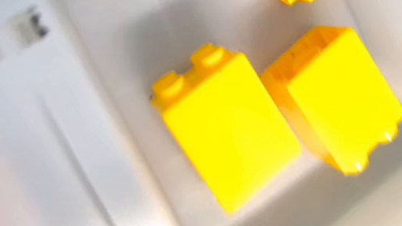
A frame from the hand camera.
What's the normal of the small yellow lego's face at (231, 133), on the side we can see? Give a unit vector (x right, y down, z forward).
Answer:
[0.19, 0.20, -0.96]
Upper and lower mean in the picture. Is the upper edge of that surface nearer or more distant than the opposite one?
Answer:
nearer
